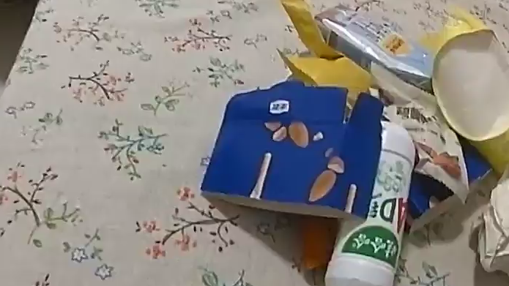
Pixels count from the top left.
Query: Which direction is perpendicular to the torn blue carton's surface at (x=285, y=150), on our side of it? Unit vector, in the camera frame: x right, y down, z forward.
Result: [-0.53, -0.43, -0.73]
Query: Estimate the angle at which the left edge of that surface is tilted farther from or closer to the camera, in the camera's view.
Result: 31 degrees farther from the camera.
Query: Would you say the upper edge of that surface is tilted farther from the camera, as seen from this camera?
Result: Yes.
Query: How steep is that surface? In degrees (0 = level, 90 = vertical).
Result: 42 degrees.
